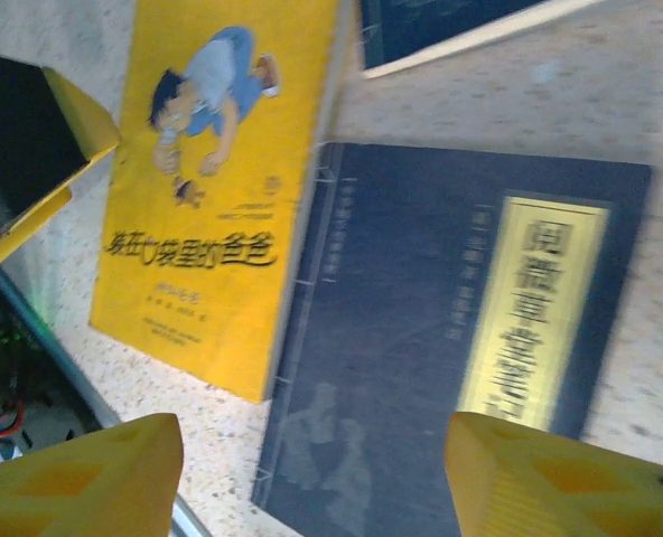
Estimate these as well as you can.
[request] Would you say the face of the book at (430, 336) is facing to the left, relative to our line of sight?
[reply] Yep.
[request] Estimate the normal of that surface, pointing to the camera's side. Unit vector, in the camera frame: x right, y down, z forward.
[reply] [-0.49, 0.01, -0.87]
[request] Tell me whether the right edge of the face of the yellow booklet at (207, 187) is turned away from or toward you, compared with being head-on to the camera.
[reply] Toward me.
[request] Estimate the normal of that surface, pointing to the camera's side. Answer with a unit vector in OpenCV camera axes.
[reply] [-0.47, -0.01, -0.88]
